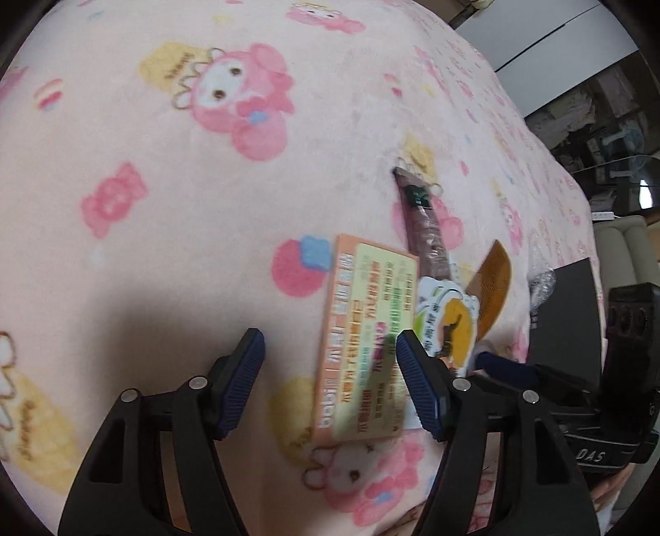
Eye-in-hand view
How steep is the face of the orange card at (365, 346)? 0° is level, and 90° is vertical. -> 1°.
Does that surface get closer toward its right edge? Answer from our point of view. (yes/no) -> No.
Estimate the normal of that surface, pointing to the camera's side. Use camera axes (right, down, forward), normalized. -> [0.47, -0.22, -0.86]
